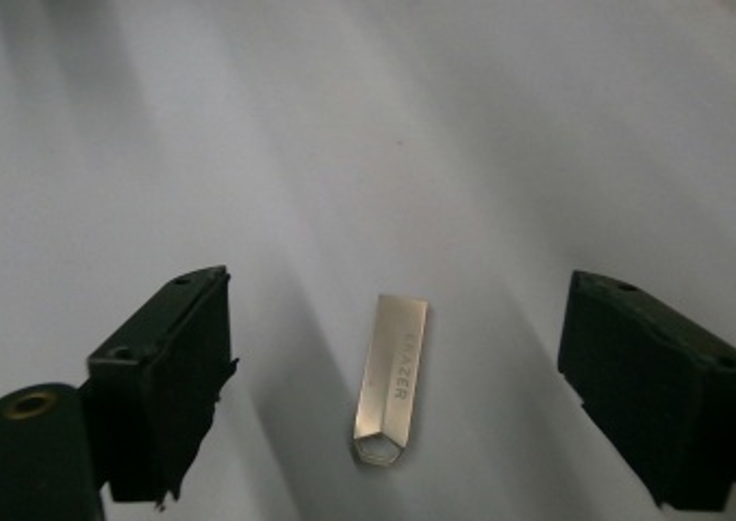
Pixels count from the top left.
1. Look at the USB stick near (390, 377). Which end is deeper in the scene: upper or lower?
The upper end.
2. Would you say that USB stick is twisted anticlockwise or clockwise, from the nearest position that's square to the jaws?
Clockwise.
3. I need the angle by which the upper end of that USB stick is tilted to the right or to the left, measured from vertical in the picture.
To the right by 9°.
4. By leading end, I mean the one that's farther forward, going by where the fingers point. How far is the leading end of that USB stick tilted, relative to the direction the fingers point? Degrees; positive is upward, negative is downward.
49
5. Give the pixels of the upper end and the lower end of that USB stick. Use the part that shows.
(403, 295) and (376, 465)
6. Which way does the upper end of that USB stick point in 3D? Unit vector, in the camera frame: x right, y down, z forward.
(0.17, -0.90, 0.39)
